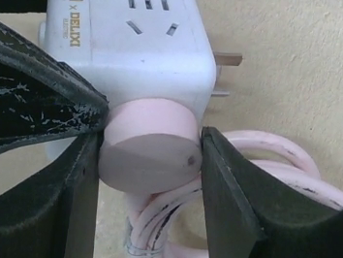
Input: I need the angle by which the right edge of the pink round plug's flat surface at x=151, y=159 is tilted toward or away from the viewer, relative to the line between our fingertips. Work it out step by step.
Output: Normal (right, down, forward): x=0.09, y=0.67, z=-0.73
Line between the fingertips: x=1.00, y=0.00, z=0.04
Result: 4° away from the viewer
